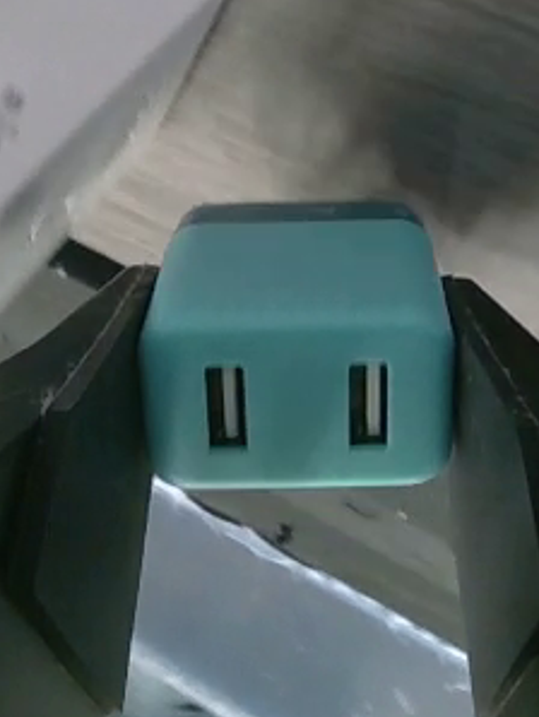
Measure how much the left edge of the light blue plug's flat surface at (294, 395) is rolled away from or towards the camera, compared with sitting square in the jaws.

away by 1 deg

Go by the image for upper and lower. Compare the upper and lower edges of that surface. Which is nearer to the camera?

upper

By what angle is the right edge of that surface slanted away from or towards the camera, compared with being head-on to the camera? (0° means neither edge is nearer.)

towards by 3 deg

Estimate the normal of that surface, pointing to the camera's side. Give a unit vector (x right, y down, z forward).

x=-0.06, y=0.49, z=-0.87

